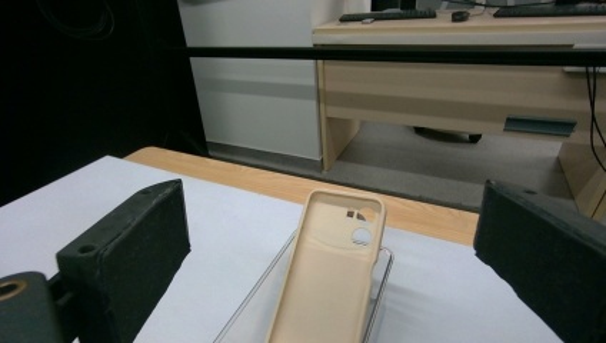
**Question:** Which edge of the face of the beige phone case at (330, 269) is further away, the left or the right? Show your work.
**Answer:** Normal (right, down, forward): x=-0.25, y=-0.46, z=-0.85
Result: Left

